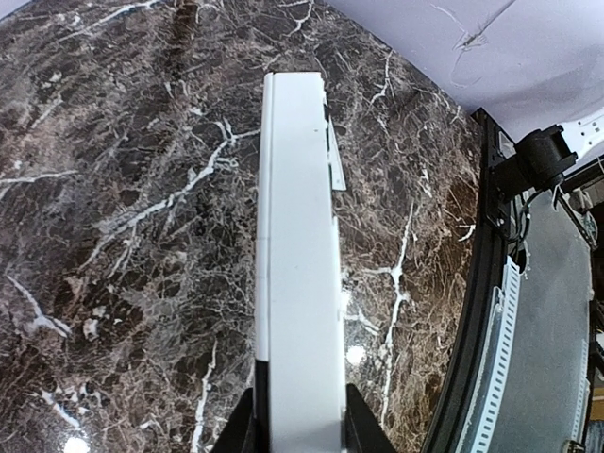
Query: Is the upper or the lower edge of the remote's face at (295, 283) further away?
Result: the upper edge
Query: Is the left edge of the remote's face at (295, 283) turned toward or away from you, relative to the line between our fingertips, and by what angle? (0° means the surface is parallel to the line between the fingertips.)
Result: 3° toward me
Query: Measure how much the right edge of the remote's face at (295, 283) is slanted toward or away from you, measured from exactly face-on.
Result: 2° away from me
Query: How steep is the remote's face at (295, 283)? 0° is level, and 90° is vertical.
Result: 21°
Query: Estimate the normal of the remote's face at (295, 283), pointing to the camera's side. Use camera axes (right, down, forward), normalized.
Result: x=0.05, y=-0.38, z=-0.92
